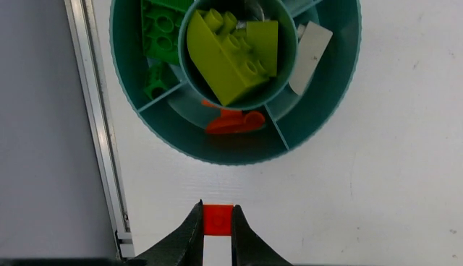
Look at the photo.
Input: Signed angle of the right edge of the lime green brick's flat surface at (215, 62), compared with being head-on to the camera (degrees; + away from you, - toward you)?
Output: -25
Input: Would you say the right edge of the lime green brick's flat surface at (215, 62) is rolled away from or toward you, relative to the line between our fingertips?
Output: Toward me
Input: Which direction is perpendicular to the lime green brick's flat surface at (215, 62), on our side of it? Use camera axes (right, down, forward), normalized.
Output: (-0.38, 0.25, -0.89)
